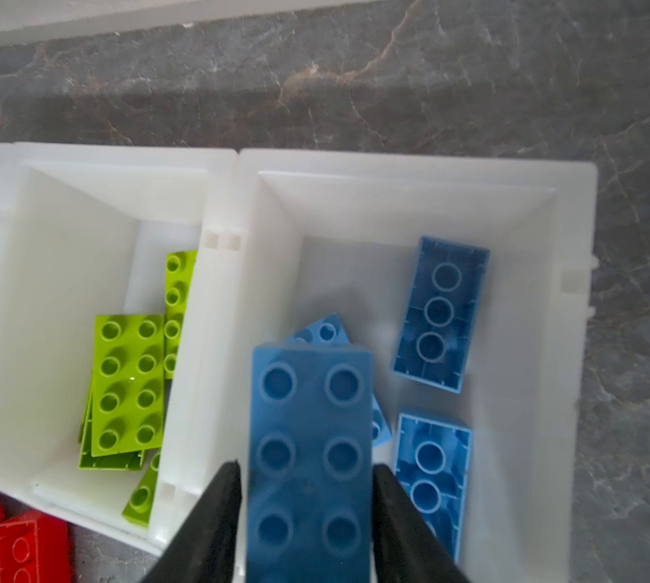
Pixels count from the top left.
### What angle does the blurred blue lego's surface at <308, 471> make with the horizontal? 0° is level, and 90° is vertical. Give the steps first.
Normal (right, down, forward): x=0.04, y=-0.08, z=-1.00
Up: x=-0.18, y=-0.13, z=-0.97
Result: 13 degrees

